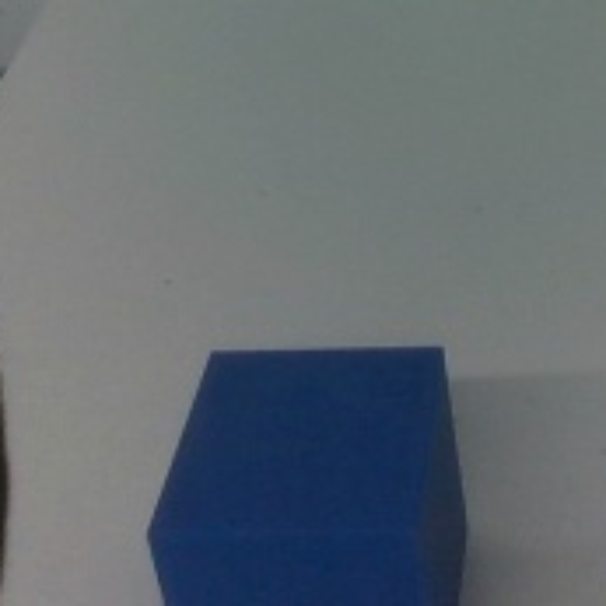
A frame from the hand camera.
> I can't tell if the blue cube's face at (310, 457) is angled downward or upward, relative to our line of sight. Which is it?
up
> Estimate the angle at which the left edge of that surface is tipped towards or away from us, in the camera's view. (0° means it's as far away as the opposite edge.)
away by 13 degrees
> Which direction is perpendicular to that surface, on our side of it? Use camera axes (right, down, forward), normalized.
(-0.17, -0.75, -0.64)
